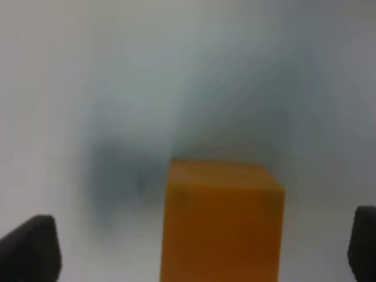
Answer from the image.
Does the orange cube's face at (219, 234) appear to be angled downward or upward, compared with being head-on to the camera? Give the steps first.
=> Normal (right, down, forward): x=0.02, y=0.09, z=-1.00
Result: Down.
